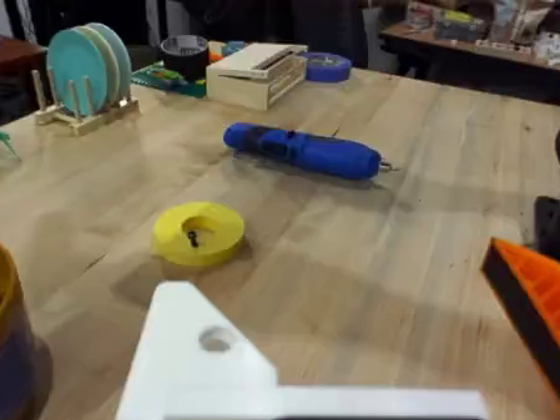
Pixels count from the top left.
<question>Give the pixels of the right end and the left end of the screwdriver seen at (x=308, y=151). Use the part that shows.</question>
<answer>(x=393, y=170) and (x=224, y=133)</answer>
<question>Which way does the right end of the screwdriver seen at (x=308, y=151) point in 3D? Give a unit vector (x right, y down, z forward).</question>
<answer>(0.91, 0.24, -0.32)</answer>
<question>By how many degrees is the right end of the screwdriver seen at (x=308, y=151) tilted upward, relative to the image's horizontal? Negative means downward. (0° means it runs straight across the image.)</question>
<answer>-12</answer>
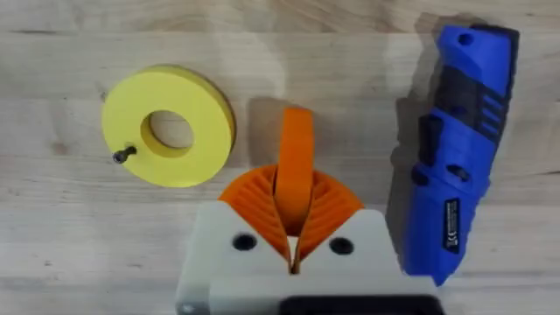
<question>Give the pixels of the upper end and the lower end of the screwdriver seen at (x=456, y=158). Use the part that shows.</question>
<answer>(x=487, y=26) and (x=428, y=281)</answer>
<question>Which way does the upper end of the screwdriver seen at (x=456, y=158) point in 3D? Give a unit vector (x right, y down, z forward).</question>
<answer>(-0.02, -0.90, -0.43)</answer>
